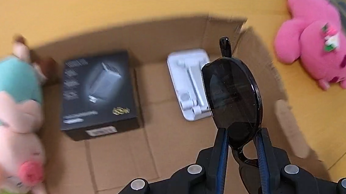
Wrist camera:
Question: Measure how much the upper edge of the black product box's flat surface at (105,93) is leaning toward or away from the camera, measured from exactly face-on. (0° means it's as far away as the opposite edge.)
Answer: 27° away from the camera.

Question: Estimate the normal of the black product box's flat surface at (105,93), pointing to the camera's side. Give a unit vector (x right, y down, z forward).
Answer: x=0.11, y=-0.44, z=-0.89

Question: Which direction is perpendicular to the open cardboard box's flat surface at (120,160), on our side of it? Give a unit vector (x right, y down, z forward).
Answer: x=0.06, y=-0.44, z=-0.89

